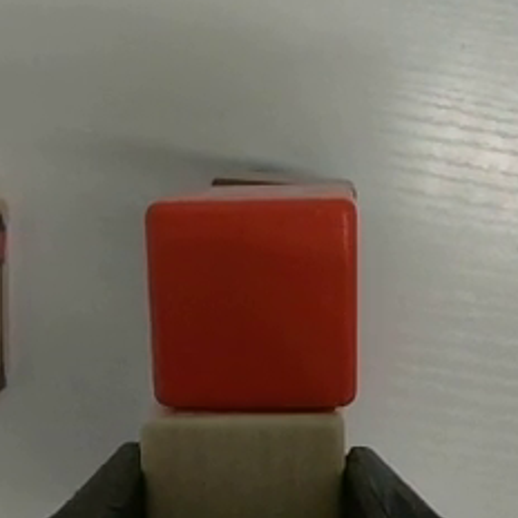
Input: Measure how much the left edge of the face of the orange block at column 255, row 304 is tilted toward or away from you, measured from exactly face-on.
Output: away by 8 degrees
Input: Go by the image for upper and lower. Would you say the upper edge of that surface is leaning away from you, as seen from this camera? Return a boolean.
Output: false
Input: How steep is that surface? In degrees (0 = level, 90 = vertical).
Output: 2 degrees
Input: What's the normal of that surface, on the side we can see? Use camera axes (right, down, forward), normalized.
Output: x=-0.13, y=0.13, z=-0.98
